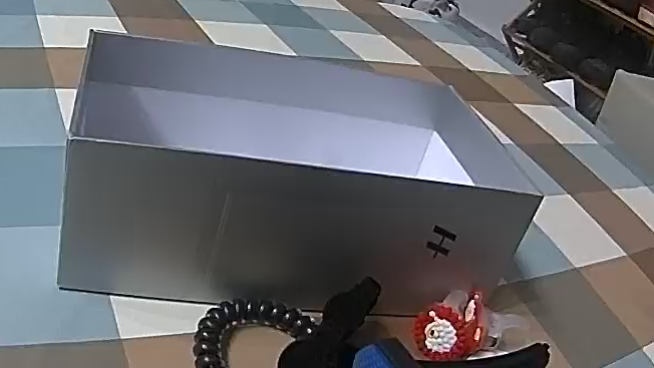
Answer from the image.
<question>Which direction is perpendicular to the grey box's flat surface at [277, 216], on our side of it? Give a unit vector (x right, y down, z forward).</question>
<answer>[0.25, 0.56, -0.79]</answer>
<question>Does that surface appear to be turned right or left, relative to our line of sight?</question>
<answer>Right.</answer>
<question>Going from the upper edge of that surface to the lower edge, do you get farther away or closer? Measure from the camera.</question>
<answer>Farther away.</answer>
